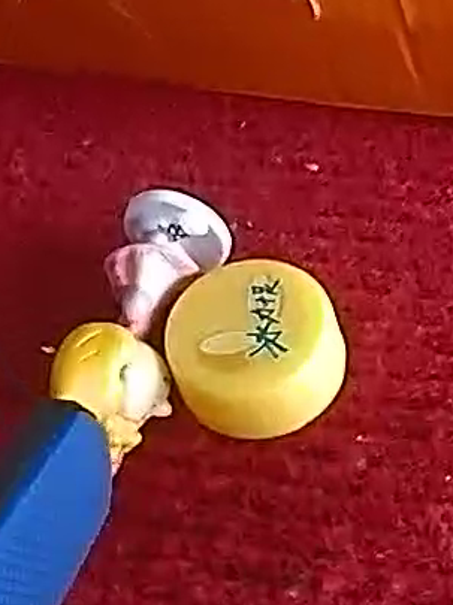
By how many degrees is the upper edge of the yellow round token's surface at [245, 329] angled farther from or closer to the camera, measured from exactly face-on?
34 degrees farther from the camera
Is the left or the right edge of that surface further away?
the left edge
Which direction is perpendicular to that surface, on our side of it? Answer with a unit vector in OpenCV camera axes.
[-0.23, -0.56, -0.79]
